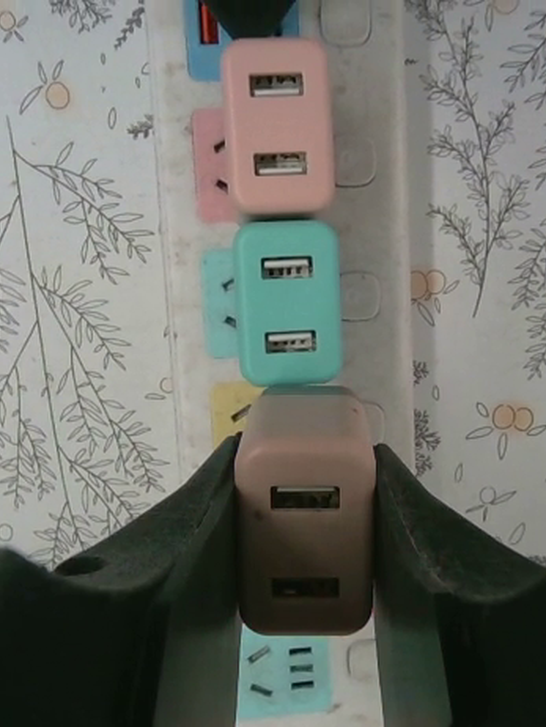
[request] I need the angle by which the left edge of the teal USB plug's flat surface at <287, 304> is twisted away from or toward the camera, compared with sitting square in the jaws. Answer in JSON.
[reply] {"direction": "toward", "degrees": 5}
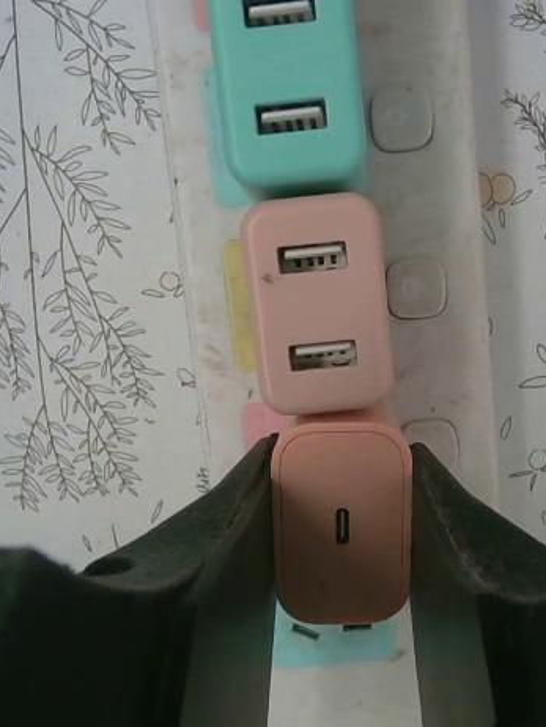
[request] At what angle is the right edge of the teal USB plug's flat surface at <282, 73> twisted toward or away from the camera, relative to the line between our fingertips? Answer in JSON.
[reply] {"direction": "toward", "degrees": 4}
